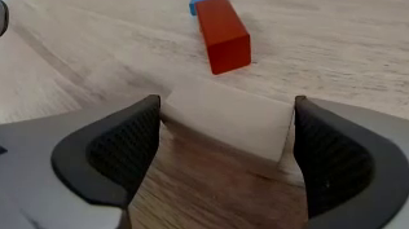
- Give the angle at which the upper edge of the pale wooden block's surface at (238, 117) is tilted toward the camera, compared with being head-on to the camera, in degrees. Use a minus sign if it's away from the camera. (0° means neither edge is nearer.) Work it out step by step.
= Normal (right, down, forward): x=-0.12, y=-0.52, z=-0.85
Result: -30
